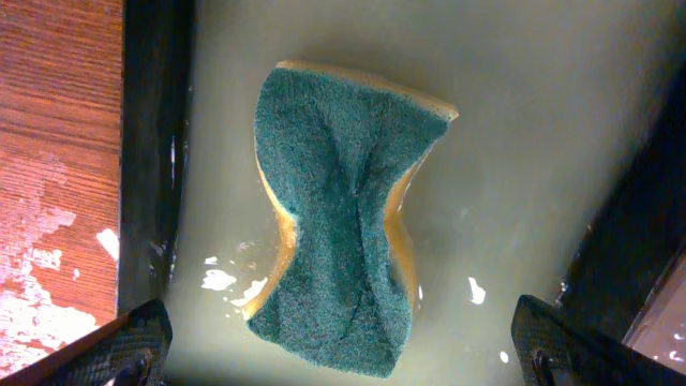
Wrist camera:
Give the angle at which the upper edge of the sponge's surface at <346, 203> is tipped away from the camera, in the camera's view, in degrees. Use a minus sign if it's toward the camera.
-15
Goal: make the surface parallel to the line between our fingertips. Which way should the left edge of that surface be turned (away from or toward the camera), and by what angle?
turn it 1 deg away from the camera
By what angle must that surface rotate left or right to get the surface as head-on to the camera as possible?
turn it 1 deg left
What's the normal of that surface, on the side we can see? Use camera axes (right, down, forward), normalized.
(0.01, 0.23, -0.97)
